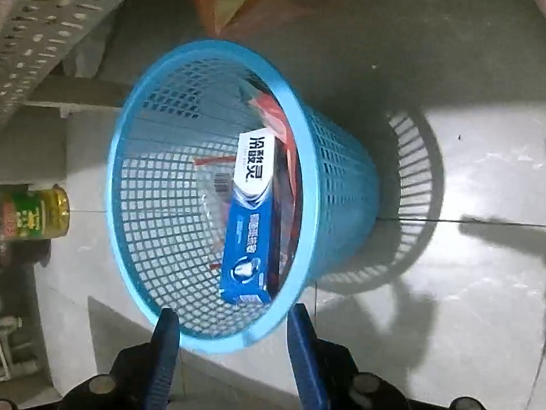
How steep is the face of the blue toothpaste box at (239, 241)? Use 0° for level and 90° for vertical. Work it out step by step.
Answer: Normal (right, down, forward): x=-0.46, y=-0.32, z=-0.83
Up: x=-0.60, y=0.04, z=-0.80
Result: 23°
